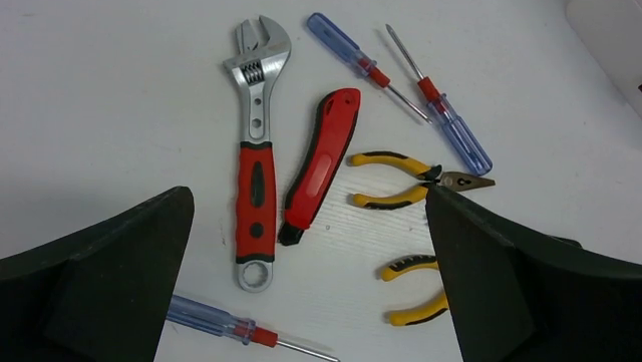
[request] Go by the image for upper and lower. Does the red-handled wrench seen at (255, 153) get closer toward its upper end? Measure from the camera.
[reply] No
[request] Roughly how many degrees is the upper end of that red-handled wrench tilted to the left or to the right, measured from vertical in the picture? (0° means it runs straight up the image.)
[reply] 0 degrees
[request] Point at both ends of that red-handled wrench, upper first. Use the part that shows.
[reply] (257, 15) and (255, 291)
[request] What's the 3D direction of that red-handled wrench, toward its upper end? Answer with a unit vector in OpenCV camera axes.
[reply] x=-0.02, y=-1.00, z=0.09
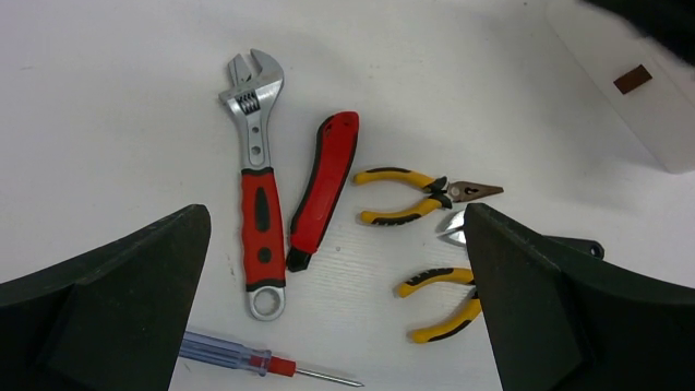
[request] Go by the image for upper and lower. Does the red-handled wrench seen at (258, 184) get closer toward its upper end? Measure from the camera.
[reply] No
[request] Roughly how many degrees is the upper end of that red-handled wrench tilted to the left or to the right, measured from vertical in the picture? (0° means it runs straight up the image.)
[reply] 5 degrees left
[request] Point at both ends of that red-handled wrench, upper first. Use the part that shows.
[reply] (246, 49) and (270, 320)
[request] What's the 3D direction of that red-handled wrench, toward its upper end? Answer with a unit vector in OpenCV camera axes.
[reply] x=-0.14, y=-0.97, z=0.21
